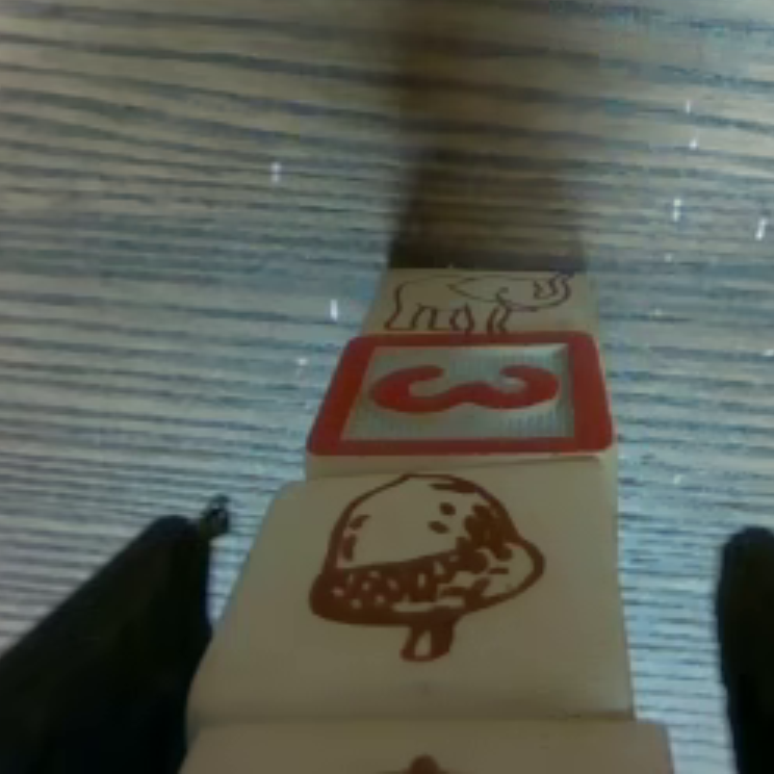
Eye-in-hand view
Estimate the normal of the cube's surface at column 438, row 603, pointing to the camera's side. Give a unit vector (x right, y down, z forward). [-0.09, -0.88, -0.47]
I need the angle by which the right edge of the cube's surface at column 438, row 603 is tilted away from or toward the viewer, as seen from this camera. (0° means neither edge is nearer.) toward the viewer by 7 degrees
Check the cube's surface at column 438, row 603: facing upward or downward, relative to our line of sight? upward
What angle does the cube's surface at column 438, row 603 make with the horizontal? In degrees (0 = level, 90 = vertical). 86 degrees
